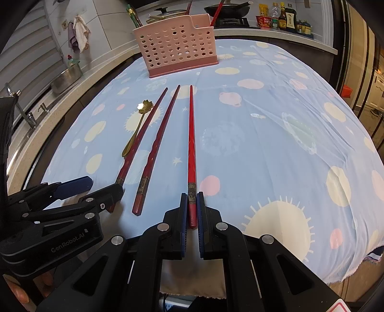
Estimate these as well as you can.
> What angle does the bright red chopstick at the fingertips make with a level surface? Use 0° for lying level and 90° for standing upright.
2 deg
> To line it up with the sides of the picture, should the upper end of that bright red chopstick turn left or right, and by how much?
turn it right by 1 deg
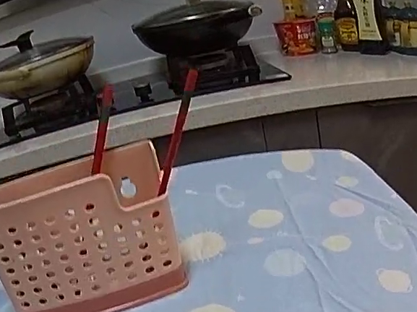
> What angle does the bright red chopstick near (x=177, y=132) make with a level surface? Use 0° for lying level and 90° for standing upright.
59 deg
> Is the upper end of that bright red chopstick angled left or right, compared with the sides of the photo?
right
